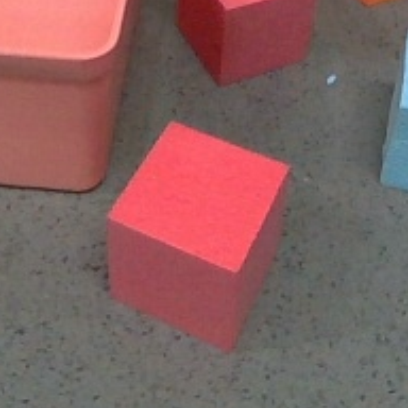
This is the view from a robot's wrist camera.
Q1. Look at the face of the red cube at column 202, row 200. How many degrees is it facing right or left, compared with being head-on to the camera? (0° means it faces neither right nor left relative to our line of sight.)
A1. right by 4 degrees

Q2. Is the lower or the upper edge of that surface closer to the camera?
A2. lower

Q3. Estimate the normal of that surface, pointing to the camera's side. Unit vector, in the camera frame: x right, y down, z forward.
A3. x=0.06, y=-0.60, z=-0.80

